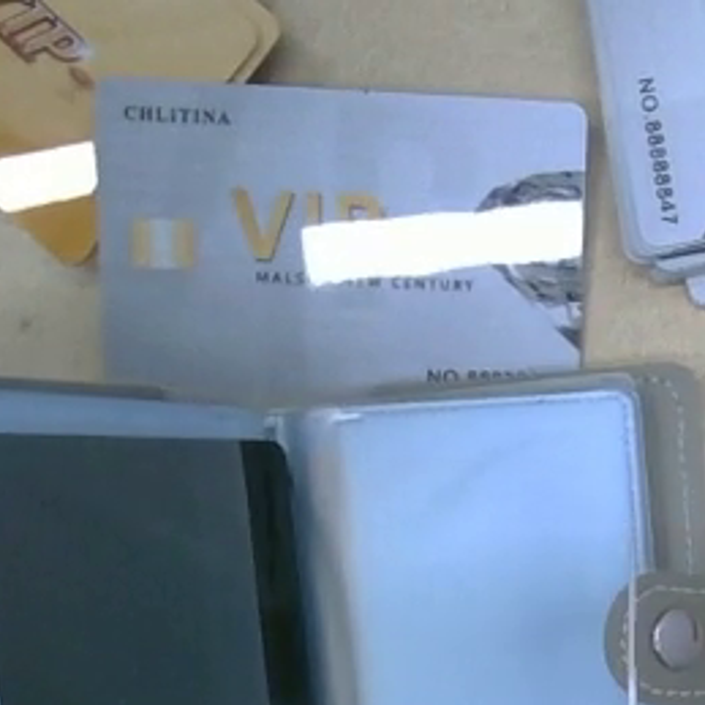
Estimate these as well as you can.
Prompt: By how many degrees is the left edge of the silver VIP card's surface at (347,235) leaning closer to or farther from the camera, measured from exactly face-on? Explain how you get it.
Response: Normal (right, down, forward): x=-0.18, y=-0.05, z=-0.98
Result: 11° farther from the camera

